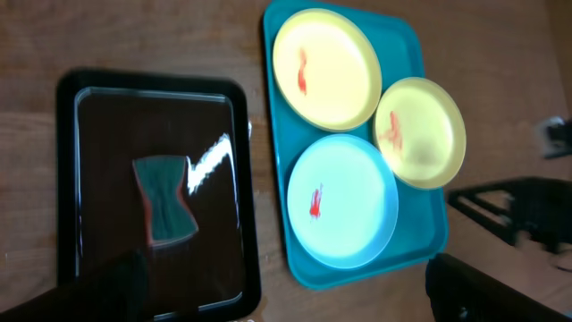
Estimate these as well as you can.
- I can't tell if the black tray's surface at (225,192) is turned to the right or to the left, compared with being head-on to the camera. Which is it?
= Right.
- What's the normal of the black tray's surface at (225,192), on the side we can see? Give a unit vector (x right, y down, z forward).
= (0.41, -0.14, -0.90)
